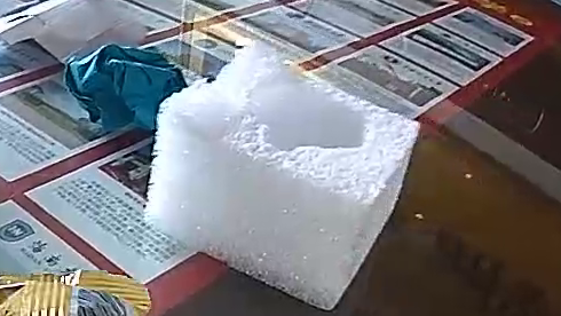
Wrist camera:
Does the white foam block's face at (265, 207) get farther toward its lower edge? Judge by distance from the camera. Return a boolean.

True

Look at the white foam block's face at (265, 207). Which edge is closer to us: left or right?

Right.

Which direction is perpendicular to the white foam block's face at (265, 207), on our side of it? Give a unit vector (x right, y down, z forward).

[-0.35, 0.36, -0.87]

